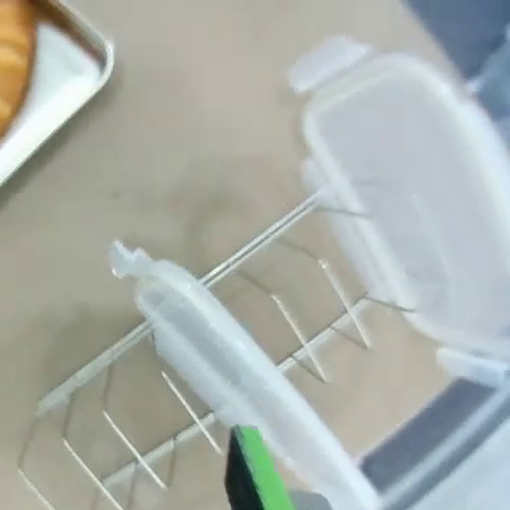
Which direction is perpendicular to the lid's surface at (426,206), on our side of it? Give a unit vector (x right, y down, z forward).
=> [-0.76, 0.59, -0.28]
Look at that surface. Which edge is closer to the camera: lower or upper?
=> Upper
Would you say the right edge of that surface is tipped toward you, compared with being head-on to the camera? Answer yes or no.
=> Yes
